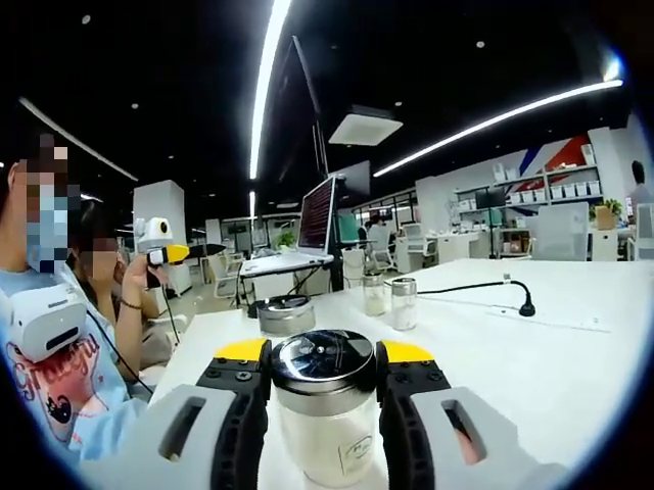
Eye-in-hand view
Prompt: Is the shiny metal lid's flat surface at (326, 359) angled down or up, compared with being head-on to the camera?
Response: up

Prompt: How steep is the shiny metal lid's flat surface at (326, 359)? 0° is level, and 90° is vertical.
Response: 7°

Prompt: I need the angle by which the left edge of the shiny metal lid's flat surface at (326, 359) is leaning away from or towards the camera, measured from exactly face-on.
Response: away by 5°

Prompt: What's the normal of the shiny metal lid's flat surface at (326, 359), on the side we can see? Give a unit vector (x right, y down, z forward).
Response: (-0.06, -0.99, -0.14)

